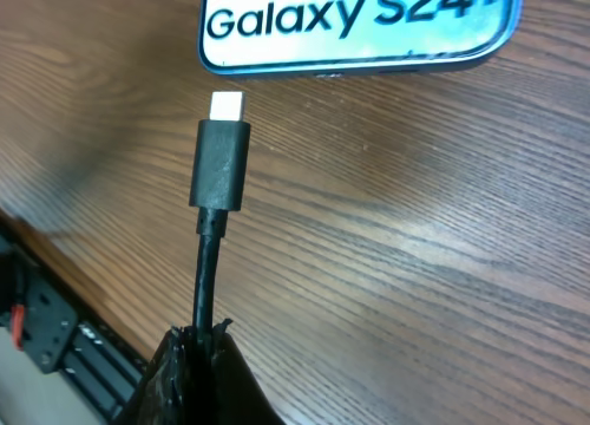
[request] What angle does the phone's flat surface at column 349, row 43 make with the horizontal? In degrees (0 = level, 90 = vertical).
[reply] 10°.
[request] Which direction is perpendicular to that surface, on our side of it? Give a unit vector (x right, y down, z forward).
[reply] (-0.22, 0.03, -0.98)
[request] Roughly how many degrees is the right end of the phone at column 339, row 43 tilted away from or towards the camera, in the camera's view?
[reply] Towards the camera by 10°.
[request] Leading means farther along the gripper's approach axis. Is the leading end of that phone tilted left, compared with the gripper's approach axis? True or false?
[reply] True.
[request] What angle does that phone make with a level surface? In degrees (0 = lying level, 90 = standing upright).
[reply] 5°.
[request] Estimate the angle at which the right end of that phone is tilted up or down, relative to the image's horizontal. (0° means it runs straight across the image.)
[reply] Up by 2°.
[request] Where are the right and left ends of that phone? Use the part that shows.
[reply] column 513, row 38 and column 198, row 47
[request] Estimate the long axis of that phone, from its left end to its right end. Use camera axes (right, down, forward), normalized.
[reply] (0.97, 0.15, -0.21)
